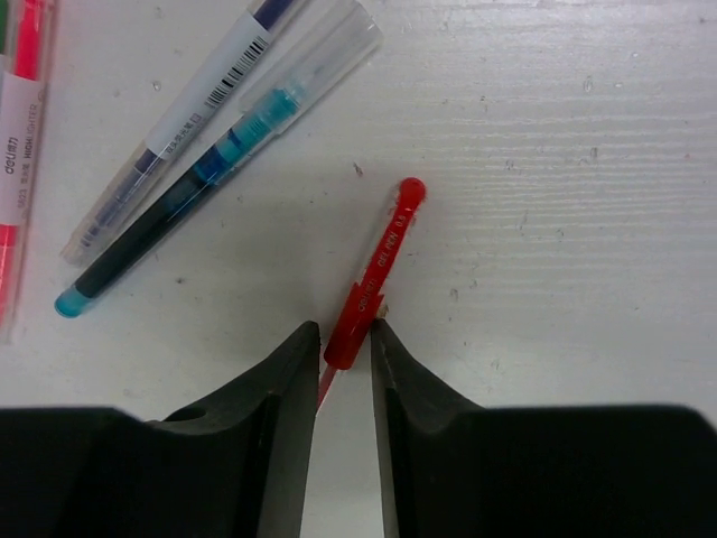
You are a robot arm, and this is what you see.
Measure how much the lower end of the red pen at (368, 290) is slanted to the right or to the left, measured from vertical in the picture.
25° left
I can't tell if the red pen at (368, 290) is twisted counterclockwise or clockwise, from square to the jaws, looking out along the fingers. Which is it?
CW
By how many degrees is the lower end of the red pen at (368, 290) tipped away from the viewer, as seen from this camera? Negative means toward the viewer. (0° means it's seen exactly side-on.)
21
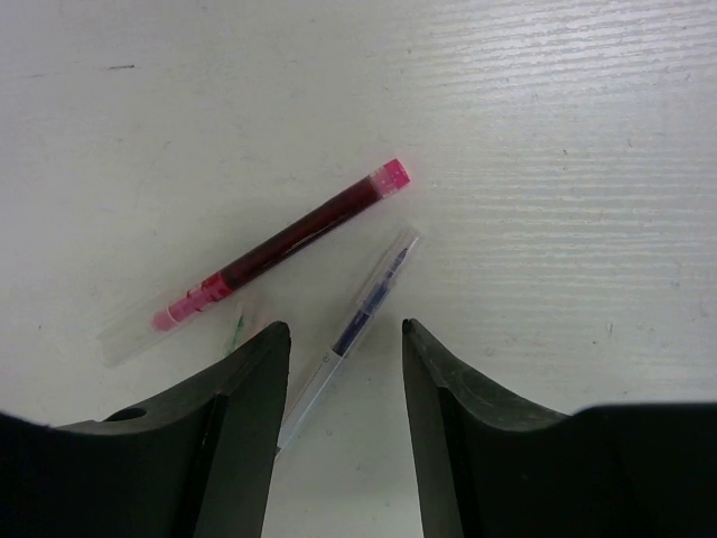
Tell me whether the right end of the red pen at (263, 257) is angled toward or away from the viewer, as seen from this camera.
toward
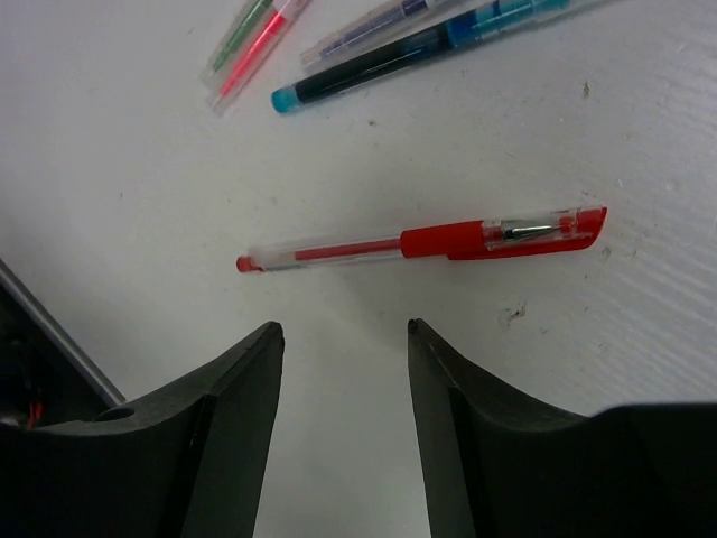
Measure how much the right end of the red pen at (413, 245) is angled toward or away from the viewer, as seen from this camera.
30° toward
